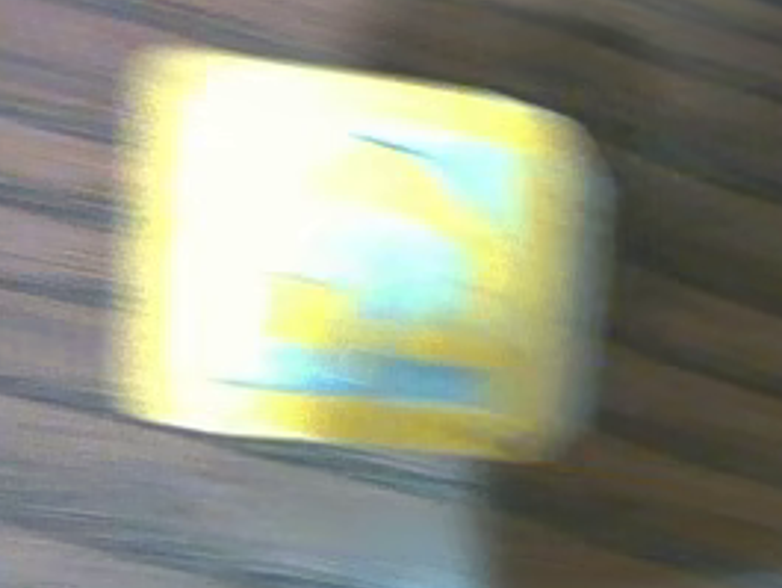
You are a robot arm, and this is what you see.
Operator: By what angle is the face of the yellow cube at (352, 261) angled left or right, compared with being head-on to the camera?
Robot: left by 20 deg
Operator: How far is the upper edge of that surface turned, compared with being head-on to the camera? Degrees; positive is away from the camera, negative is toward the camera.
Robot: 4
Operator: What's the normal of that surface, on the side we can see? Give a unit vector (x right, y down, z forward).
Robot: [-0.31, -0.03, -0.95]
